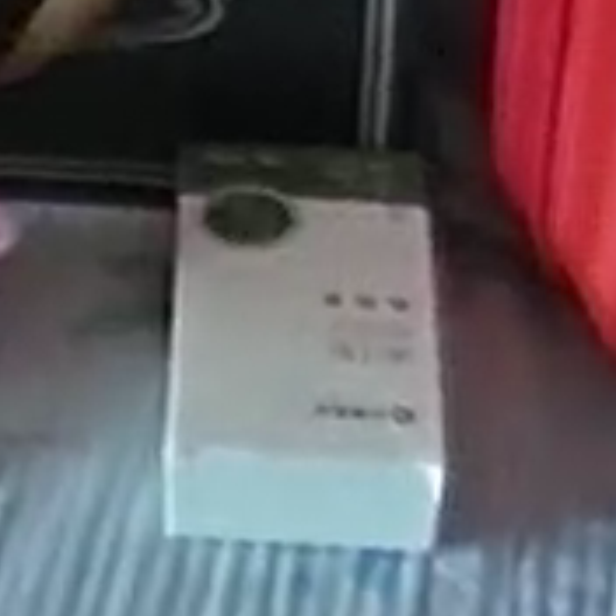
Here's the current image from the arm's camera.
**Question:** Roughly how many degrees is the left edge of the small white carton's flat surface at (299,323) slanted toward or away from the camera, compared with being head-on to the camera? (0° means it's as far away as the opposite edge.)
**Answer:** 4 degrees toward

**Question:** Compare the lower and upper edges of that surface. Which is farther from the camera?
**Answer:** upper

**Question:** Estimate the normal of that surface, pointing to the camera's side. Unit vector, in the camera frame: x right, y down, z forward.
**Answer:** [0.05, -0.76, -0.65]

